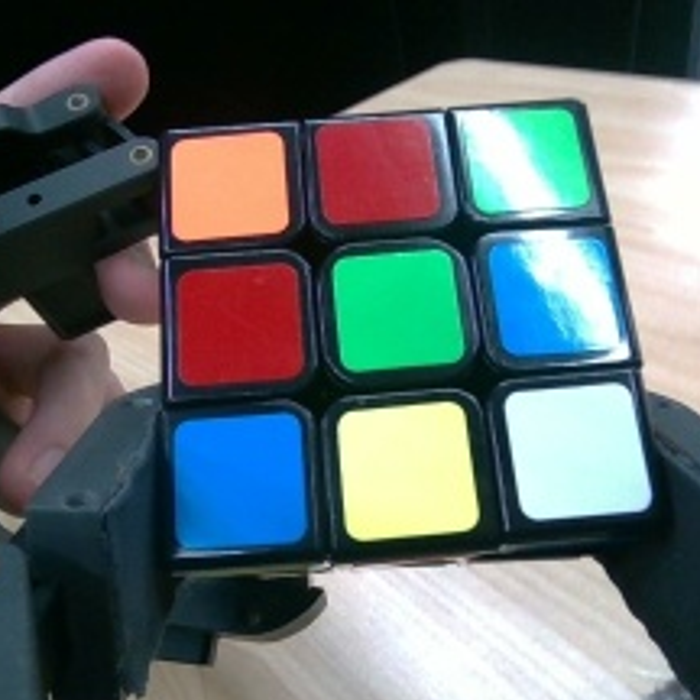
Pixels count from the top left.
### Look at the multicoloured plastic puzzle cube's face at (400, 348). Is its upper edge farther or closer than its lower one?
Farther

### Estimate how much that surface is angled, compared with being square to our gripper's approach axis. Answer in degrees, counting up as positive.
34

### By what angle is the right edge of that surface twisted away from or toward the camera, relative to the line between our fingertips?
1° toward the camera

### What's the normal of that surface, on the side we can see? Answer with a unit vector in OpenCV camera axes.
(0.02, -0.33, -0.94)

